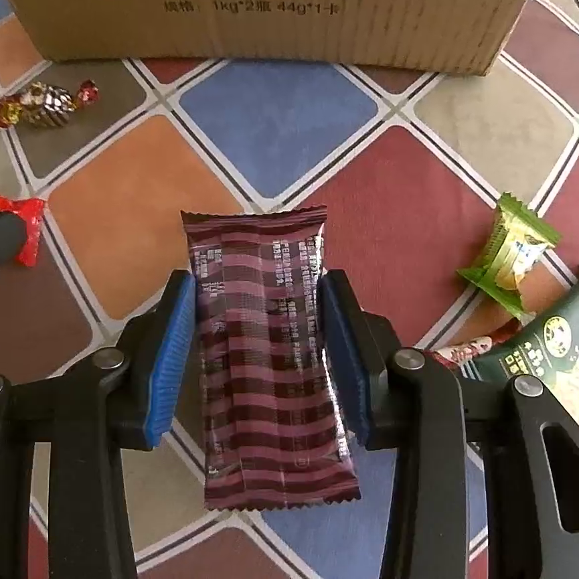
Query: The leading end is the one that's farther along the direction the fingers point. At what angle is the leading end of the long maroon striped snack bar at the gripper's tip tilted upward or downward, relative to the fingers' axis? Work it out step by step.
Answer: Ends: upper <258, 207>; lower <274, 510>
Axis, lower to upper (right, down, forward): [-0.08, -0.96, 0.26]
Fingers: [-0.07, -0.52, 0.85]
Result: 43 degrees upward
